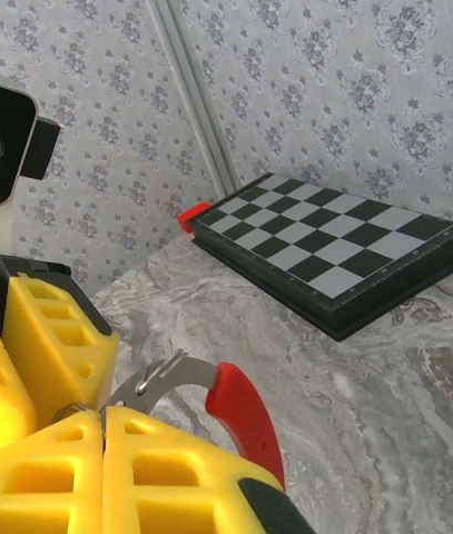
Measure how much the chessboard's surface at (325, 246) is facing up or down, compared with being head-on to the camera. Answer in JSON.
{"direction": "up", "degrees": 56}

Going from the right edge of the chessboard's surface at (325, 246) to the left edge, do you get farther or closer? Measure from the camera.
Farther.

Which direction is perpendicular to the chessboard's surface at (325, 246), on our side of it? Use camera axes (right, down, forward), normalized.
(-0.30, -0.79, -0.53)

